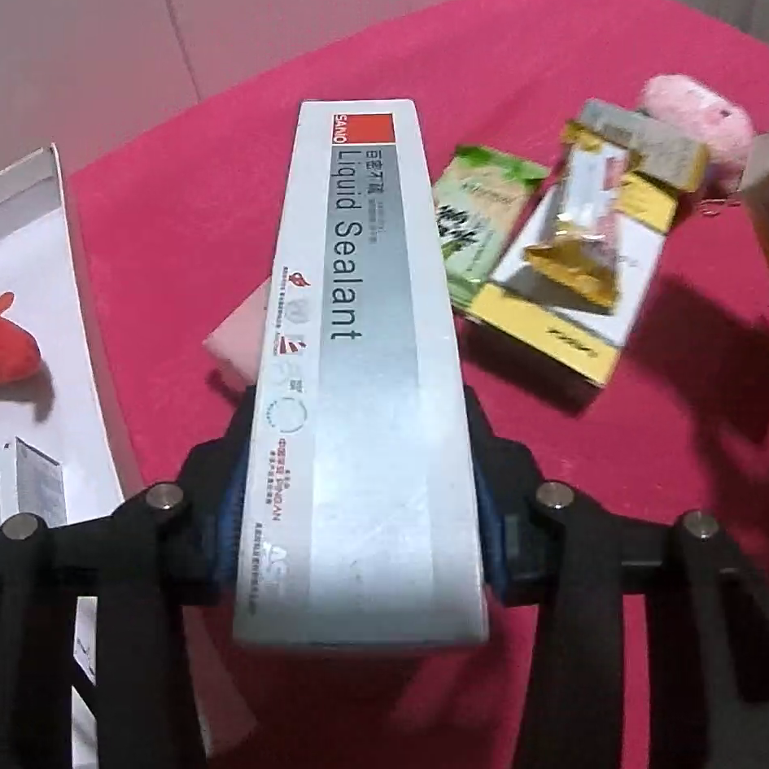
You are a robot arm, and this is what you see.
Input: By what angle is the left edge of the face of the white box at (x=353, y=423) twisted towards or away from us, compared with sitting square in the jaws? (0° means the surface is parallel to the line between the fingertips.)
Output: 2 degrees away.
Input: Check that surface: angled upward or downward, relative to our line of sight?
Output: Up.
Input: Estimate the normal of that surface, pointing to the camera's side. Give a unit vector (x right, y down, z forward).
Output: [0.02, -0.50, -0.86]
